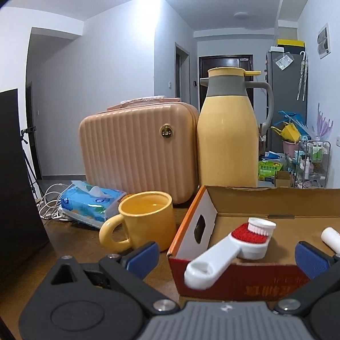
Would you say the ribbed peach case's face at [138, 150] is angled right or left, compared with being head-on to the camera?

left

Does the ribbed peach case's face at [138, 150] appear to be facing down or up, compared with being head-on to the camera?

down

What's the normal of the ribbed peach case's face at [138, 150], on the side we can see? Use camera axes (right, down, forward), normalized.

(-0.31, 0.29, -0.90)

